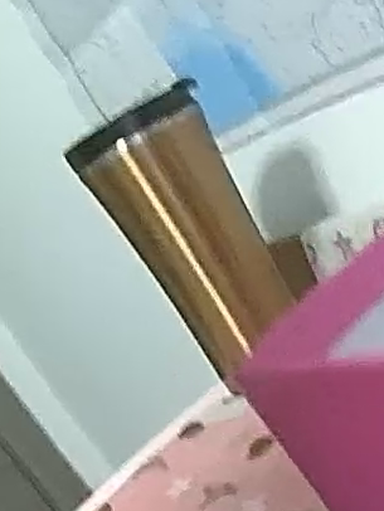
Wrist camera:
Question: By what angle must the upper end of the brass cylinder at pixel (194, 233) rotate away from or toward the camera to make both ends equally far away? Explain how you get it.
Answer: Ends: upper (122, 110); lower (266, 360)
Axis, lower to upper (right, down, forward): x=-0.49, y=-0.85, z=-0.21
Result: Turn it 11° away from the camera

